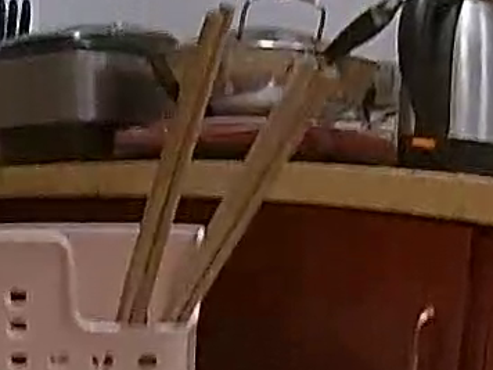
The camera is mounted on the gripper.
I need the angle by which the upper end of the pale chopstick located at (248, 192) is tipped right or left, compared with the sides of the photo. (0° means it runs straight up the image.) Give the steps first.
Ends: upper (323, 63); lower (174, 323)
Result: Right by 30°.
